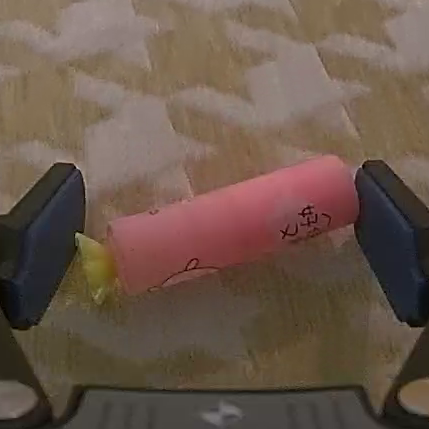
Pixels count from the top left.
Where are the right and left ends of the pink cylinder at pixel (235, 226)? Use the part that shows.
(354, 180) and (114, 268)

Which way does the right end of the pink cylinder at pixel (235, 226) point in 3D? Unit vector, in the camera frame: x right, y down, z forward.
(0.93, -0.34, 0.14)

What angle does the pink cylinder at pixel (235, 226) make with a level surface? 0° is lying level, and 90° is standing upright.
4°.

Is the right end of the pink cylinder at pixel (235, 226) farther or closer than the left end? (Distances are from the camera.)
Farther.

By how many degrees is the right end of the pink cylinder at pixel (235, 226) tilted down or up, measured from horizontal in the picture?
20° up.

